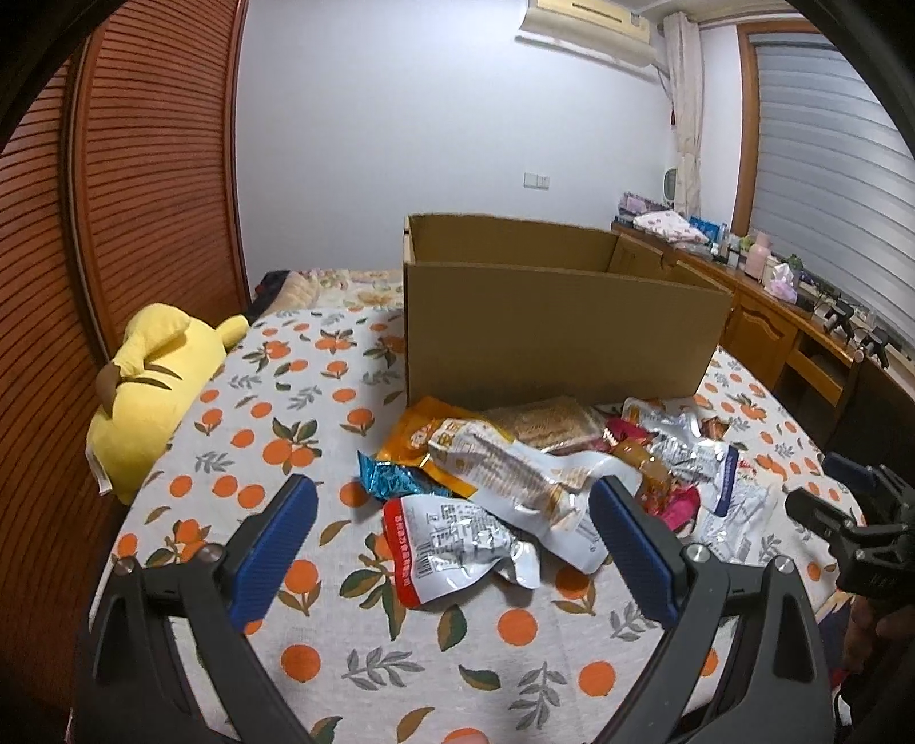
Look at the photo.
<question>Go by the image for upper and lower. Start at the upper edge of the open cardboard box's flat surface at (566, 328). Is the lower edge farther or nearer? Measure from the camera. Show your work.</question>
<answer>Normal (right, down, forward): x=0.12, y=0.59, z=-0.80
Result: farther</answer>
